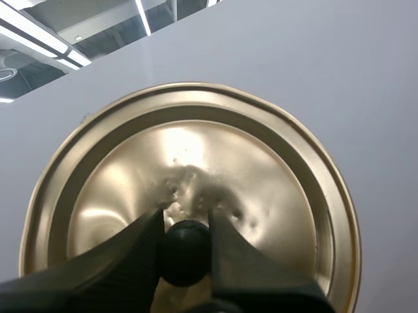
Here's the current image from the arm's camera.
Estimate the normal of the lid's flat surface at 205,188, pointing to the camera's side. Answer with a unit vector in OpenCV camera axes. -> x=-0.04, y=-0.10, z=-0.99
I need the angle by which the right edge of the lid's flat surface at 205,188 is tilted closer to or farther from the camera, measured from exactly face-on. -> closer to the camera by 3 degrees
